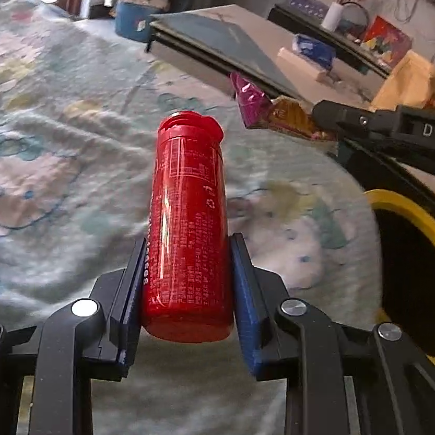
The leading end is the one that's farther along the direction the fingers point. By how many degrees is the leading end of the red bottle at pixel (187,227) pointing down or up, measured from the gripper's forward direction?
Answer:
up by 32°
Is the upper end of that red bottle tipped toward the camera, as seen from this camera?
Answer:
nope
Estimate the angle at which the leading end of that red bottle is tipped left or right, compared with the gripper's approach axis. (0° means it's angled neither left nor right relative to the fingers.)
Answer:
0°
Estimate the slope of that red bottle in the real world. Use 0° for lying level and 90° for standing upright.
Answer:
3°
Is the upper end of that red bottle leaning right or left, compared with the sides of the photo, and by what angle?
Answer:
0°
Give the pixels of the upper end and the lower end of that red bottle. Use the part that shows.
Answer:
(187,111) and (187,342)
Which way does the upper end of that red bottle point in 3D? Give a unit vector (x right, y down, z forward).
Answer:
[-0.06, -0.82, 0.57]
